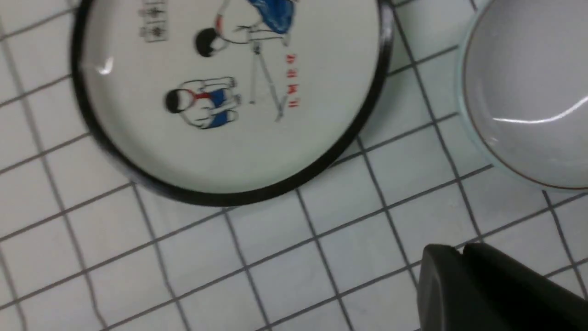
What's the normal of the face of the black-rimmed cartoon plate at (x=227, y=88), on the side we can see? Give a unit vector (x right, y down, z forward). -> [-0.01, -0.02, -1.00]
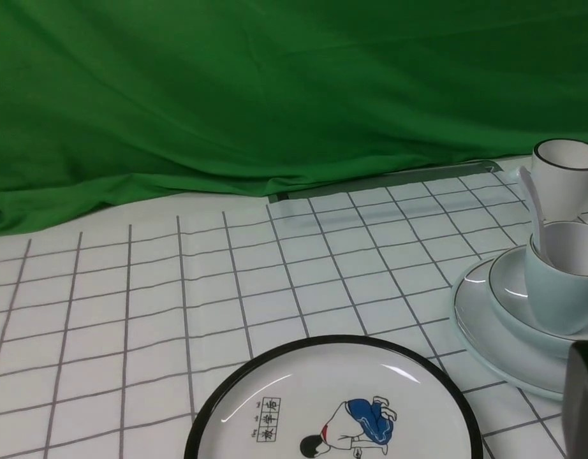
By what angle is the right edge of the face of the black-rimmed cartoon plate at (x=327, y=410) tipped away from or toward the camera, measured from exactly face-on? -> toward the camera by 2°
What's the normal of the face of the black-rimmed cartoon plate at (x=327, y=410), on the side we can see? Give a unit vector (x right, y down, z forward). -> [-0.05, -0.82, -0.58]
